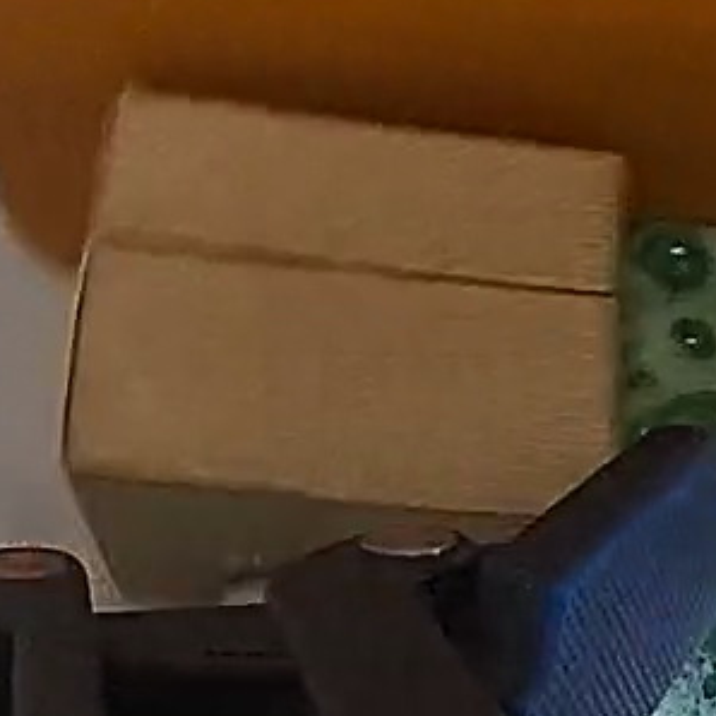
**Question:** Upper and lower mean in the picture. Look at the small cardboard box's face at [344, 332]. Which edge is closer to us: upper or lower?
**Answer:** the lower edge

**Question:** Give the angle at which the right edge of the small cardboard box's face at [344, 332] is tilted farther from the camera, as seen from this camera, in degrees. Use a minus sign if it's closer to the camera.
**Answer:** 1

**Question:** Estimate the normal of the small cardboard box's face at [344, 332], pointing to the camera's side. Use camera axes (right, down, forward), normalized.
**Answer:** [0.02, -0.32, -0.95]

